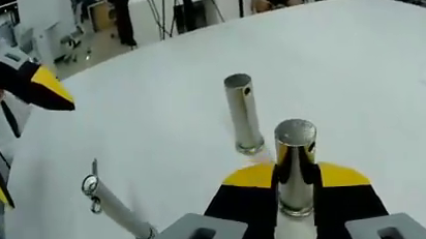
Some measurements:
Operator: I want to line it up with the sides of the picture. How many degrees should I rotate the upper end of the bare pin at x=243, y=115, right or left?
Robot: Turn it 11 degrees right.
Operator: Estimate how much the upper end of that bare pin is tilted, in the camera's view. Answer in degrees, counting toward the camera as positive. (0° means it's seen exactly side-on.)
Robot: 39
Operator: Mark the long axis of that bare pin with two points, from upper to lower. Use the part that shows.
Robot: x=236, y=73 and x=252, y=155
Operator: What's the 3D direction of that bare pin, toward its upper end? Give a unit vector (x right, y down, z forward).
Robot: (-0.22, -0.77, -0.60)
